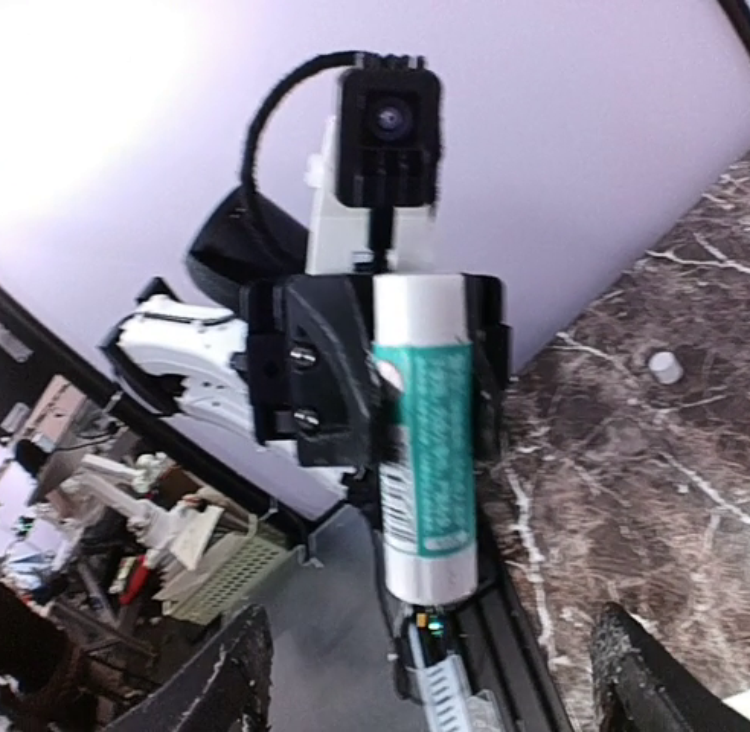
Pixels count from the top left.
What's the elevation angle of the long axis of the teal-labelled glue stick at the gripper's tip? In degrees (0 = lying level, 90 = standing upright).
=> 41 degrees
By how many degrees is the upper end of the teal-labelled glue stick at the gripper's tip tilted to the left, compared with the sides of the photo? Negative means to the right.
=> 1
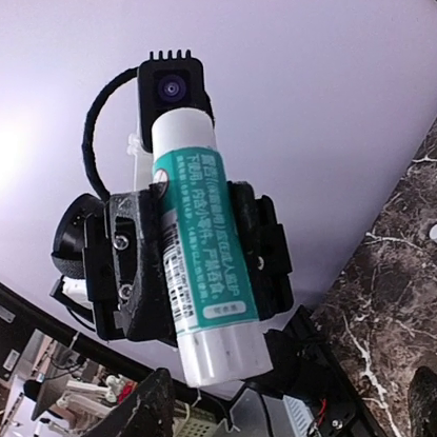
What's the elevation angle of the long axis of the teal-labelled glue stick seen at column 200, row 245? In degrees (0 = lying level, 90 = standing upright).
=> 34 degrees
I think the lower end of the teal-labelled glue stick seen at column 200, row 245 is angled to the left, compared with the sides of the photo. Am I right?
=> No
